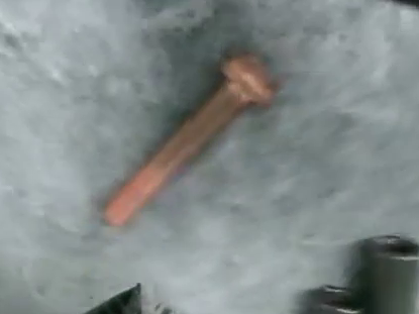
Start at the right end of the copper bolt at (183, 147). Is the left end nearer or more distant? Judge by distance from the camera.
More distant.
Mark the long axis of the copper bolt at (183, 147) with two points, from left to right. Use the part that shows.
(108, 222) and (264, 66)
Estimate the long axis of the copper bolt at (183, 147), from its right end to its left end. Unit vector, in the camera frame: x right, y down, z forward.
(-0.72, 0.68, 0.16)
